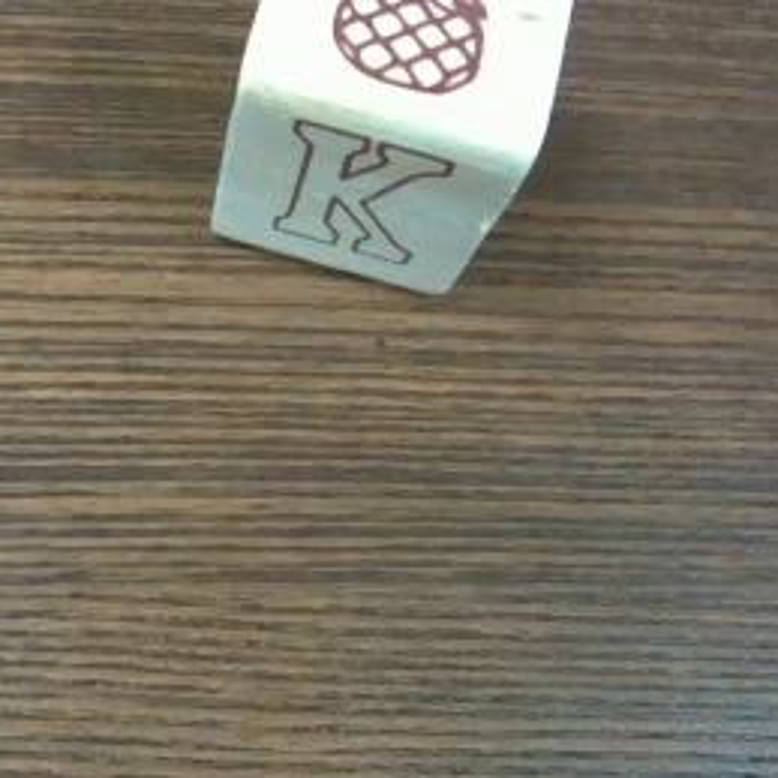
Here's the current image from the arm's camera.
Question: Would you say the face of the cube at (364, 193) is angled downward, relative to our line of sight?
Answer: Yes.

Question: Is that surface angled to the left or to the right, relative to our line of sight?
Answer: Left.

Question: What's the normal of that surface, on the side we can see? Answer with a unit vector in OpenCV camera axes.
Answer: (-0.19, 0.88, -0.43)

